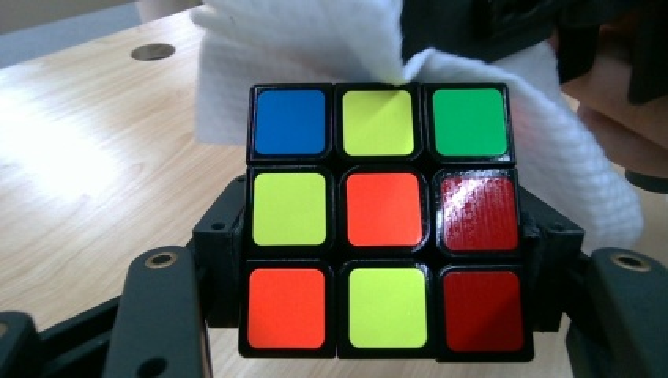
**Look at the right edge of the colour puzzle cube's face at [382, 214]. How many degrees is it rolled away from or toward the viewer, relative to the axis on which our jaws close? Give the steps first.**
Normal (right, down, forward): [-0.05, -0.17, -0.98]
Line between the fingertips: [1.00, 0.01, 0.00]
Result: 3° toward

